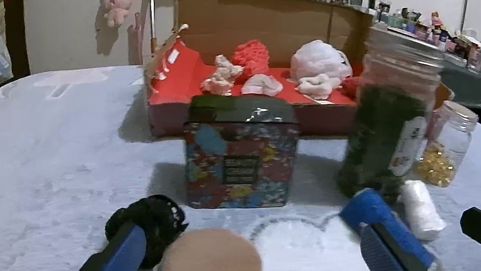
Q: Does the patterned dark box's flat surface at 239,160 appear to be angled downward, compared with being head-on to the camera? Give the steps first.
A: Normal (right, down, forward): [0.08, 0.48, -0.88]
Result: yep
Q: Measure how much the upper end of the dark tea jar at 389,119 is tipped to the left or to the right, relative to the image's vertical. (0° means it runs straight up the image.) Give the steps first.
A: Ends: upper 406,35; lower 364,202
Result: 14° to the right
